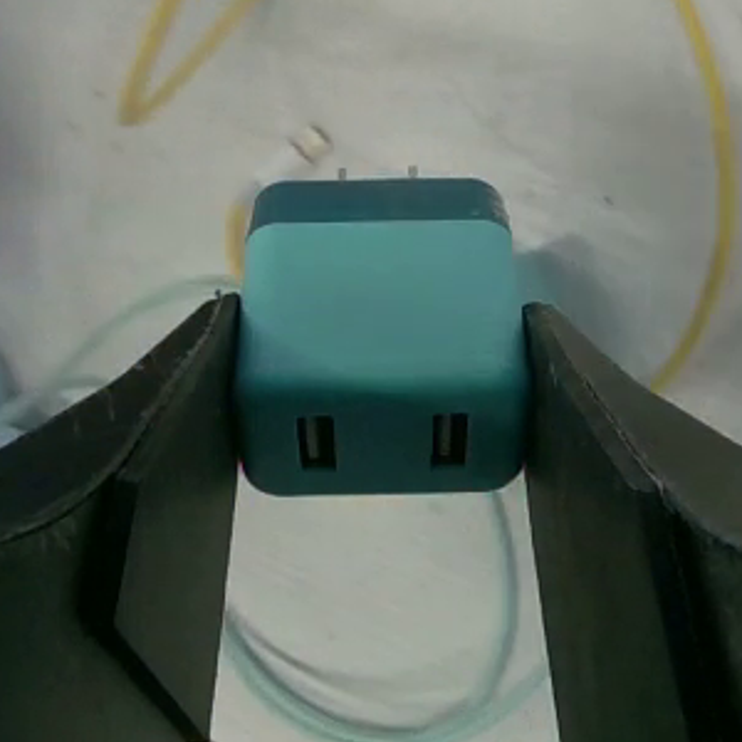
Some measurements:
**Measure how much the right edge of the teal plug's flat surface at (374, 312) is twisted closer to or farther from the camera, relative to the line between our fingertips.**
0 degrees

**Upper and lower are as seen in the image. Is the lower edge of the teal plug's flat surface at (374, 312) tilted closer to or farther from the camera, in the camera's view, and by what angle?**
closer by 41 degrees

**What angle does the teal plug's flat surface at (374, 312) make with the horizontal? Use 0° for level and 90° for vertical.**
61 degrees

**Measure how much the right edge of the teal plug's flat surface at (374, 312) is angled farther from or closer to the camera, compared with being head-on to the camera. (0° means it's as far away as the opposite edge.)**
0 degrees

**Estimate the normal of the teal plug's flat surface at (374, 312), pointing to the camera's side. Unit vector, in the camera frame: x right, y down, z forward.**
(-0.01, -0.61, -0.79)

